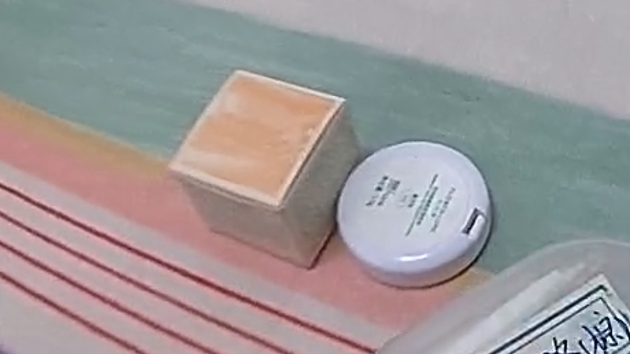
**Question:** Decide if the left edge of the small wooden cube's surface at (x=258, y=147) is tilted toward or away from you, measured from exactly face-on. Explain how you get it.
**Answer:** Normal (right, down, forward): (-0.25, -0.54, -0.81)
Result: away

